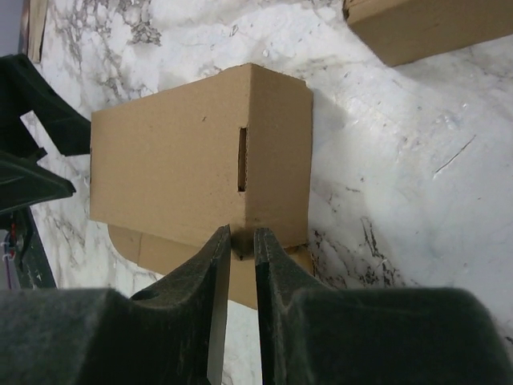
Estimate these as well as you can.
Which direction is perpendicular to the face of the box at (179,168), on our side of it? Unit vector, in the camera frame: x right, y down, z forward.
[-0.66, -0.01, -0.76]
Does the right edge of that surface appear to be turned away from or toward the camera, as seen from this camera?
toward
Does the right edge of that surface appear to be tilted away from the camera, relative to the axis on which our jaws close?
nope
